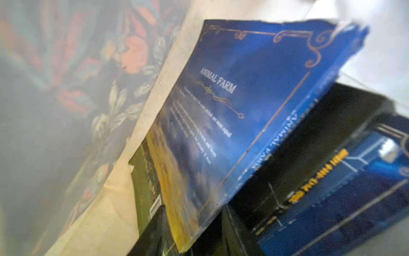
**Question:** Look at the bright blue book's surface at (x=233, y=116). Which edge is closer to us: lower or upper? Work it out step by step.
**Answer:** Normal (right, down, forward): [-0.70, -0.26, -0.67]
Result: the lower edge

